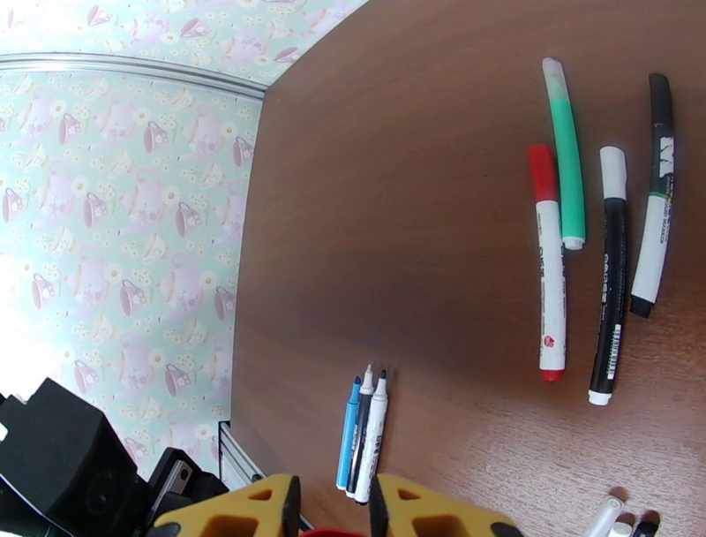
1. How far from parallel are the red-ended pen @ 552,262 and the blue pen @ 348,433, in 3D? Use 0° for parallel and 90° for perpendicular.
5 degrees
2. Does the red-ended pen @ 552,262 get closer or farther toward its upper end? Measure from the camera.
farther
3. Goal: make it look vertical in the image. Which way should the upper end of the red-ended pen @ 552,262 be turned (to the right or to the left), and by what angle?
turn it 3 degrees right
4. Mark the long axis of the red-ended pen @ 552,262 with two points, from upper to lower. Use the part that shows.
539,145 and 550,381
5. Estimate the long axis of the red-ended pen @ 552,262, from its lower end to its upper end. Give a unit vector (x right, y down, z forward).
(0.03, -0.99, 0.15)
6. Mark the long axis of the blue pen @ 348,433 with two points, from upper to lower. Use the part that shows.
356,376 and 340,489
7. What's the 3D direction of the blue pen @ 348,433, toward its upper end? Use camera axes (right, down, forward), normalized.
(0.12, -0.99, 0.12)
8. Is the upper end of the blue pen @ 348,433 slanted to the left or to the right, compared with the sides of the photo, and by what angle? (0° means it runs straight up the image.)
8 degrees right
